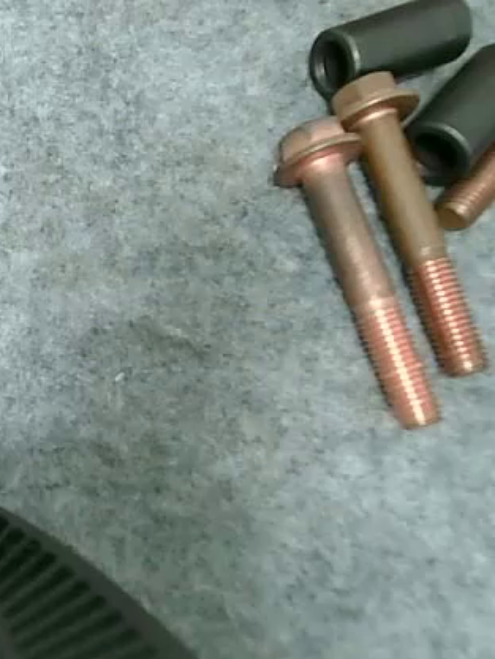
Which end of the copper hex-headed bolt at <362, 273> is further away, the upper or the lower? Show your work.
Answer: Ends: lower <422, 426>; upper <304, 124>
Axis, upper to lower (right, down, forward): [0.31, 0.93, -0.19]
Result: The upper end.
